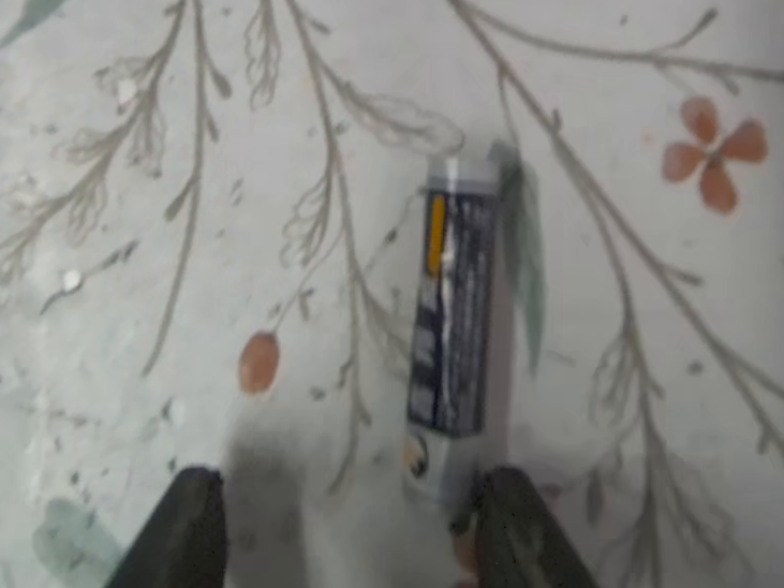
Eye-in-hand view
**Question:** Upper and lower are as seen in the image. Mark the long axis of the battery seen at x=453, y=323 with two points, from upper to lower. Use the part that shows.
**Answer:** x=470, y=158 and x=434, y=508

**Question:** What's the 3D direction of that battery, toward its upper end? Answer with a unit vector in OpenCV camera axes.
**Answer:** (0.12, -0.98, -0.18)

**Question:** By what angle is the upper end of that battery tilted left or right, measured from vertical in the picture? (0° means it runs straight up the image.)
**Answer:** Right by 6 degrees.

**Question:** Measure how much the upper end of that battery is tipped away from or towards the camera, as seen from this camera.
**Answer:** Towards by 12 degrees.

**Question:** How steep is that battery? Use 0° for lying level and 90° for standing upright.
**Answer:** 1 degree.

